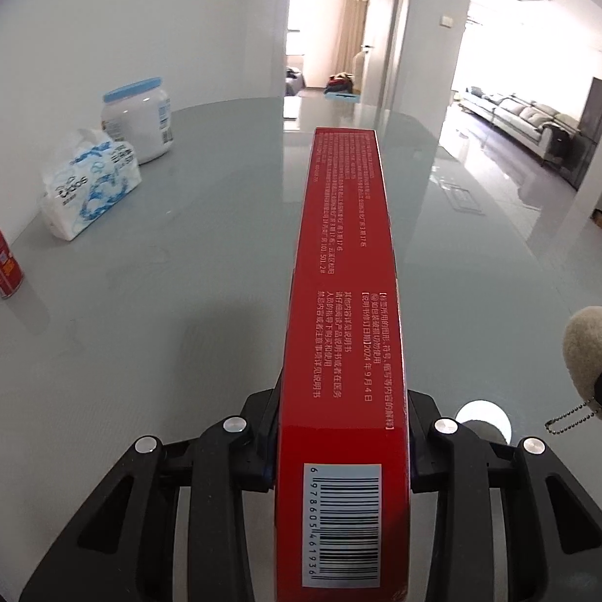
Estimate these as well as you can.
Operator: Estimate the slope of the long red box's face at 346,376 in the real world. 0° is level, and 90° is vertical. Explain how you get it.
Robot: Normal (right, down, forward): (-0.14, -0.52, -0.84)
Up: (0.01, -0.66, -0.75)
Result: 12 deg
